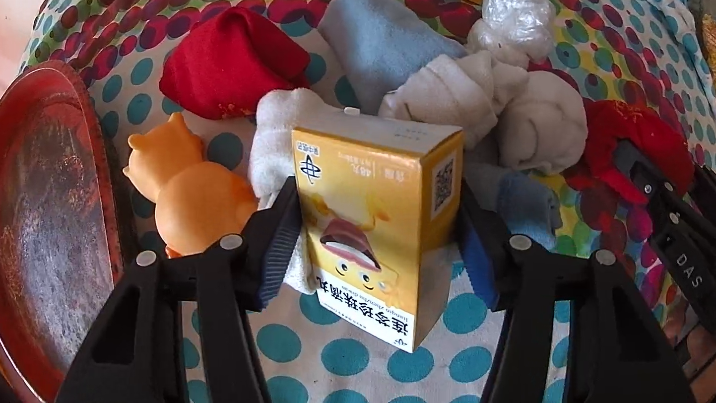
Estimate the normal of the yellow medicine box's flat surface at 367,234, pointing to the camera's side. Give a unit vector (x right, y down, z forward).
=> x=-0.57, y=0.41, z=-0.72
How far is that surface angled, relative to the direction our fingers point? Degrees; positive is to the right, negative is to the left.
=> -32
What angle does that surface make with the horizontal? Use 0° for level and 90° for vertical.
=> 47 deg
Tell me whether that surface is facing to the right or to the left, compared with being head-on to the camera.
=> Left
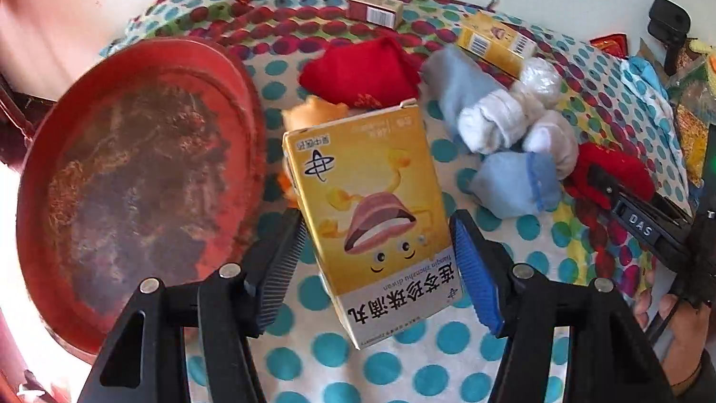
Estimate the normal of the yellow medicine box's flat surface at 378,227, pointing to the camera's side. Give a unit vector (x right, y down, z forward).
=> x=0.26, y=0.10, z=-0.96
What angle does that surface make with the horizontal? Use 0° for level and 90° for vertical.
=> 30 deg
